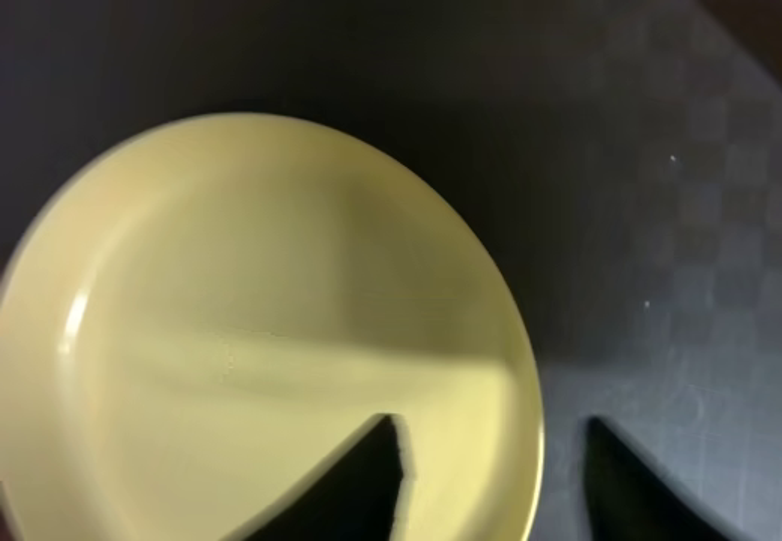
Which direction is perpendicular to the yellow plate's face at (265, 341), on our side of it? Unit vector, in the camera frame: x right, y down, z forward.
(-0.33, 0.04, -0.94)
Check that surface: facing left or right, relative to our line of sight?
Left.
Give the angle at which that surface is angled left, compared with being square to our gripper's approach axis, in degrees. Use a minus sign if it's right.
9
